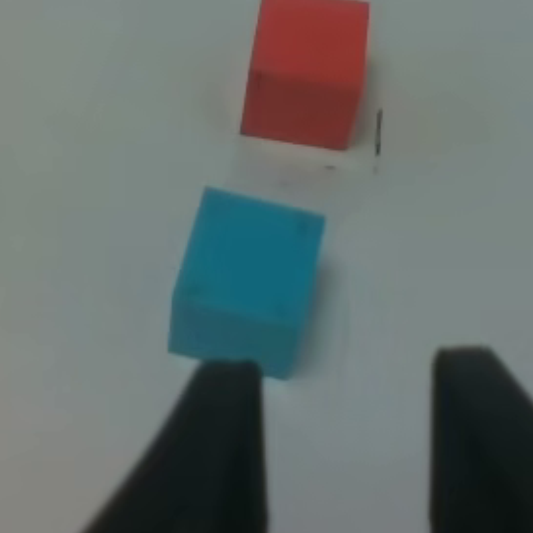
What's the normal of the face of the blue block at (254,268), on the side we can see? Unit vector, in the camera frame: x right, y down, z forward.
(0.09, -0.46, -0.88)
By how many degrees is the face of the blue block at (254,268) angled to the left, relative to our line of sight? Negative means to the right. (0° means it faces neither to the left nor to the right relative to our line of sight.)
-5
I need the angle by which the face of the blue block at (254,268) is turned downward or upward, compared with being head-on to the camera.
upward by 28 degrees
